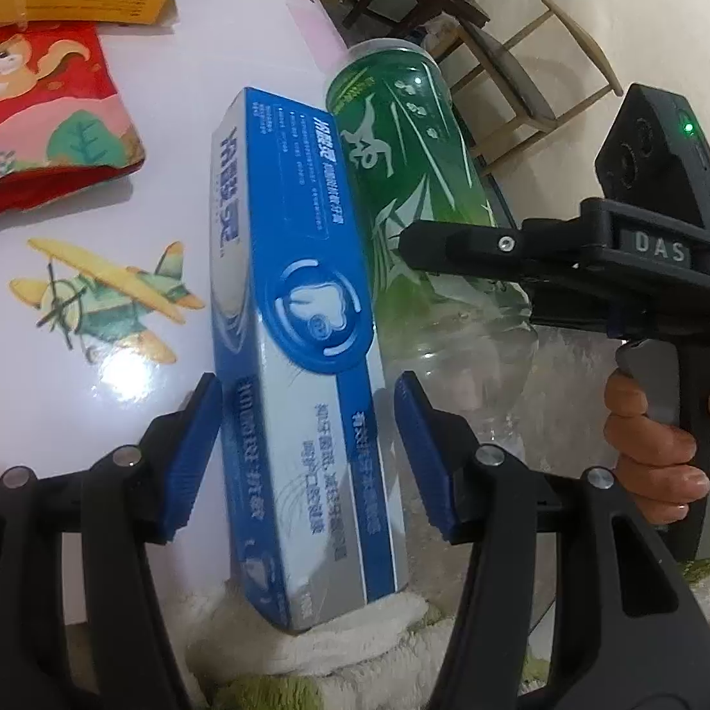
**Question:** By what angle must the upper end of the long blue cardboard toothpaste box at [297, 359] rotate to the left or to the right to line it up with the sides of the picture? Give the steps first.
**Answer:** Ends: upper [271, 86]; lower [330, 626]
Result: Turn it to the right by 6 degrees

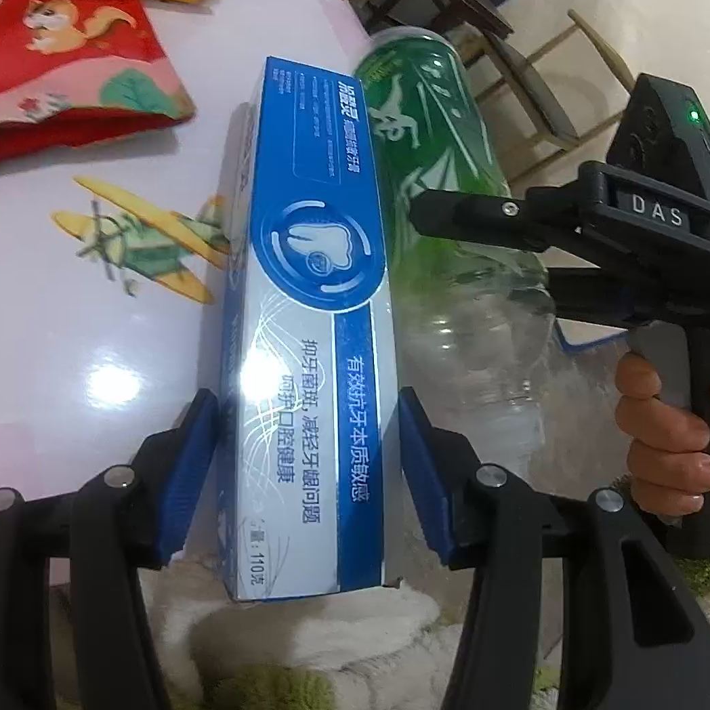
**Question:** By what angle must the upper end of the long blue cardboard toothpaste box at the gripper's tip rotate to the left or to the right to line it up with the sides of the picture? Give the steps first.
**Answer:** Ends: upper [307, 57]; lower [310, 602]
Result: 0 degrees

